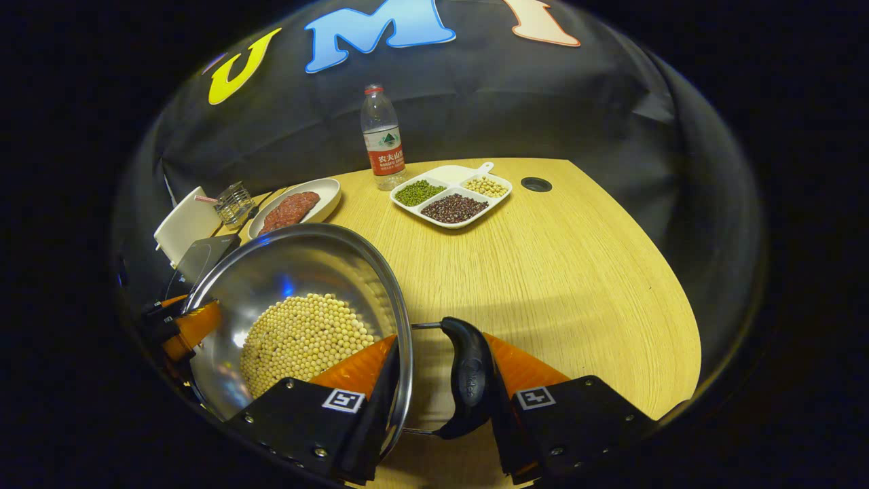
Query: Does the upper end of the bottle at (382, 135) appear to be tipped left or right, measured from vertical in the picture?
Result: left
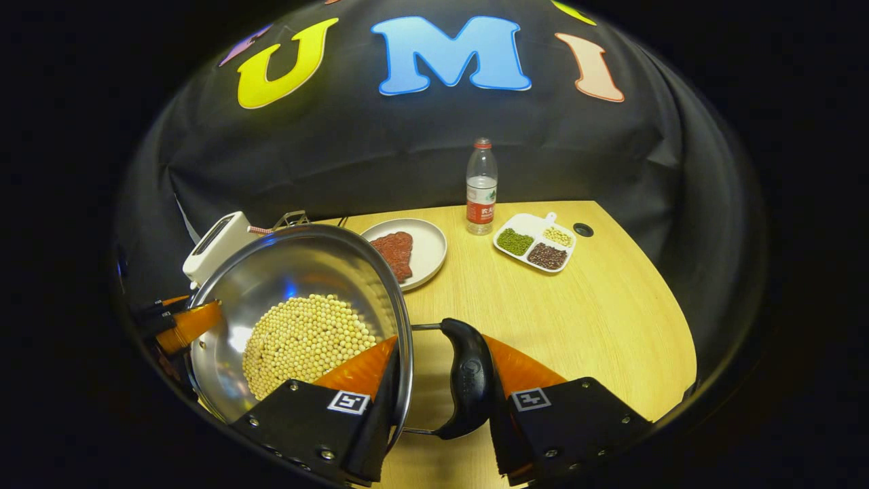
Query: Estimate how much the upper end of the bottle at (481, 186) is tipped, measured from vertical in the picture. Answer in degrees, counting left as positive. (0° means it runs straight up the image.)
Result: -3
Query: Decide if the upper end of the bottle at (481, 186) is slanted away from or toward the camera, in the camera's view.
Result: toward the camera
